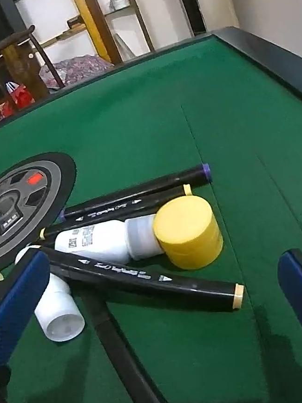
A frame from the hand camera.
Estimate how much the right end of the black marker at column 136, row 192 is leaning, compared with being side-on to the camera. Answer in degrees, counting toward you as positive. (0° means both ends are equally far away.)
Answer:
15
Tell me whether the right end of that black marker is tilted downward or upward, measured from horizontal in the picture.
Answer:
Up.
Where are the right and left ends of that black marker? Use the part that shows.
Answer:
column 209, row 169 and column 62, row 214
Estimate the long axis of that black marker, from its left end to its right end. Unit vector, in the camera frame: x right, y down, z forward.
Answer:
x=0.94, y=-0.28, z=-0.20
